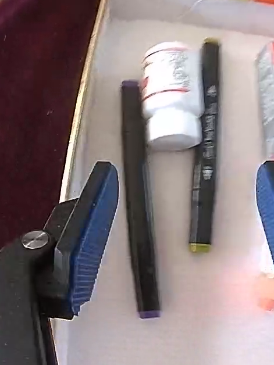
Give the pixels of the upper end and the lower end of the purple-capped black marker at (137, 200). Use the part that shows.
(130, 80) and (148, 318)
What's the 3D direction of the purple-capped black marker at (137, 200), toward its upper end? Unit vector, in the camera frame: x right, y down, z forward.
[-0.06, -0.97, 0.22]
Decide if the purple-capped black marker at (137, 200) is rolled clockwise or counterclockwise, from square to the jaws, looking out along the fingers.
counterclockwise
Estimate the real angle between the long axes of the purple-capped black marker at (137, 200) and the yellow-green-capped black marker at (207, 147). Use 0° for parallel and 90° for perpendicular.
11 deg
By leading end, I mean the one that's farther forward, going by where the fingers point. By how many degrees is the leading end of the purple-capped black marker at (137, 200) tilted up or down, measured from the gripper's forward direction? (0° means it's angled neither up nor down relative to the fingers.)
46 deg up
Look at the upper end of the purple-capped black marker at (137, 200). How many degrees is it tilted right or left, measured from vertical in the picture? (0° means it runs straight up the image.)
4 deg left
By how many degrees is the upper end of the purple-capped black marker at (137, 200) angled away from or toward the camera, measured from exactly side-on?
11 deg away
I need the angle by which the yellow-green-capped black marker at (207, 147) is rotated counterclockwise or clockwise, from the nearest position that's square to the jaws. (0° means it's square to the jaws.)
7 deg clockwise
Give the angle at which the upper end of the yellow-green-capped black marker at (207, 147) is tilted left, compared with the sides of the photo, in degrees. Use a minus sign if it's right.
-4
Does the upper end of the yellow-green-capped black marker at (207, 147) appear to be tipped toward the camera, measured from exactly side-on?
no
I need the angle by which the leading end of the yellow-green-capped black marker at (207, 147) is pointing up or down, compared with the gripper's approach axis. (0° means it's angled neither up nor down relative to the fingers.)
46 deg up
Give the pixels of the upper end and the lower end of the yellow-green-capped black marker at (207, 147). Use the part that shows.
(213, 40) and (199, 253)
